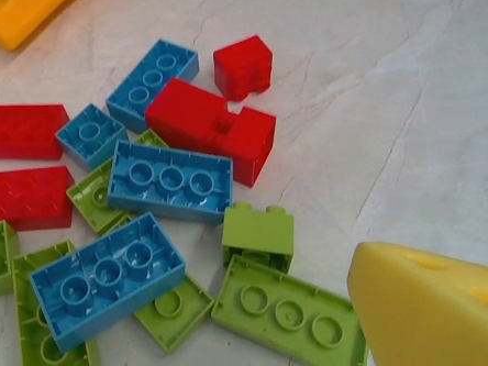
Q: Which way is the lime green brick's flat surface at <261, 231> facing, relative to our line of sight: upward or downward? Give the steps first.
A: Normal (right, down, forward): x=0.02, y=-0.43, z=-0.90
Result: up
